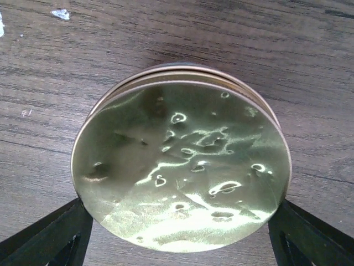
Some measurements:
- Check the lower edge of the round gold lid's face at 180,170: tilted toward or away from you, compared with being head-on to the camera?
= Away.
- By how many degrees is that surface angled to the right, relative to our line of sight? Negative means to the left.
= 0
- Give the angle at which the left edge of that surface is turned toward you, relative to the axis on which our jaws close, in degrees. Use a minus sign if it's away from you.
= 0
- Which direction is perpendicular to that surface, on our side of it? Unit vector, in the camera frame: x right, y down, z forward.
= [-0.02, 0.38, -0.93]
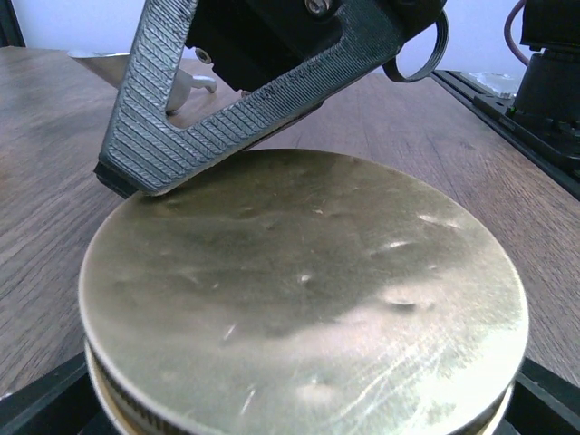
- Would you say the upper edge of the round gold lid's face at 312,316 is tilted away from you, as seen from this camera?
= Yes.
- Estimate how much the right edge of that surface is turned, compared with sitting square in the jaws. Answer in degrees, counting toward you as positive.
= -3
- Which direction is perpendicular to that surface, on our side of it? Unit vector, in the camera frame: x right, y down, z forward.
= [0.04, -0.80, -0.60]
